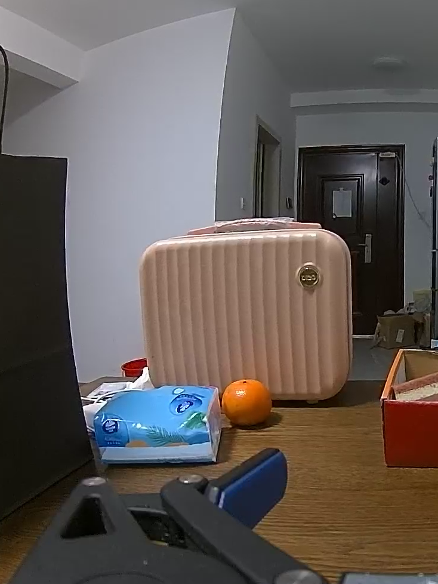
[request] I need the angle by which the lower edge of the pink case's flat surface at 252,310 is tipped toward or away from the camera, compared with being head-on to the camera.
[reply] Away by 8°.
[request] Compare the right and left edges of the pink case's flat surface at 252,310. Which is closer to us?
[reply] Right.
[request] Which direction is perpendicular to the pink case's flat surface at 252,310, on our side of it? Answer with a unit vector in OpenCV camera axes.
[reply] (-0.34, 0.09, -0.94)
